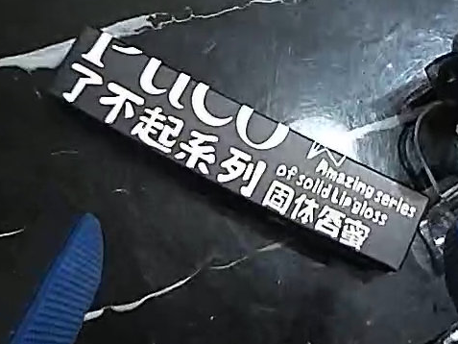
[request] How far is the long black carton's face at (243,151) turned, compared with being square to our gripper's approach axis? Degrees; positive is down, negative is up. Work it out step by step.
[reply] Normal (right, down, forward): (0.07, -0.16, -0.98)
Fingers: (0.05, -0.44, 0.90)
Result: -35
